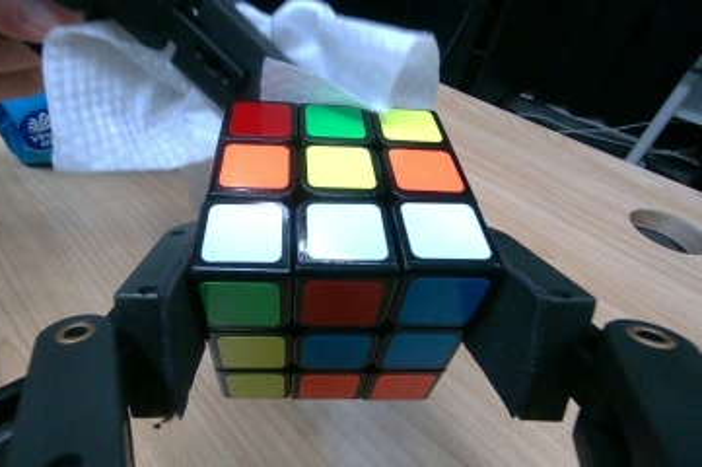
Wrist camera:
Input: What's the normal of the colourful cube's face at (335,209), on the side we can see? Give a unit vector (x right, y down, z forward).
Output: [0.16, -0.60, -0.78]
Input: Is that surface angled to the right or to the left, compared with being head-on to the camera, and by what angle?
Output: 10° to the right
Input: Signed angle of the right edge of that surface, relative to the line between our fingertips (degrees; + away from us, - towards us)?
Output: 2
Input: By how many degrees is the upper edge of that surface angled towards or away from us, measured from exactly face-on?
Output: 41° away from us
